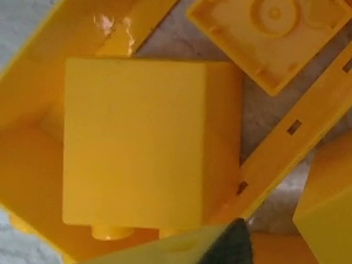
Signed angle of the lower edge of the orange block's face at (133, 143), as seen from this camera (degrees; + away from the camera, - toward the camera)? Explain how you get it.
Normal (right, down, forward): [-0.37, 0.17, -0.91]
Result: 12
